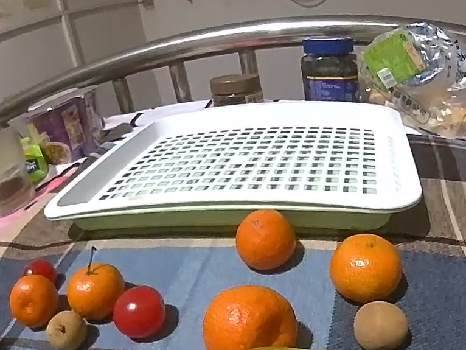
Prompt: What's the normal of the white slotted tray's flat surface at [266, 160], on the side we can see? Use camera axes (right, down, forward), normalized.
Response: x=-0.18, y=-0.89, z=-0.42

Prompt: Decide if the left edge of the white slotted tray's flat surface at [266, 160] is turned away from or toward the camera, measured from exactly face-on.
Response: away

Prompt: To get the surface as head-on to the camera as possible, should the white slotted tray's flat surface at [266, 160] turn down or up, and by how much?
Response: turn it down by 67 degrees

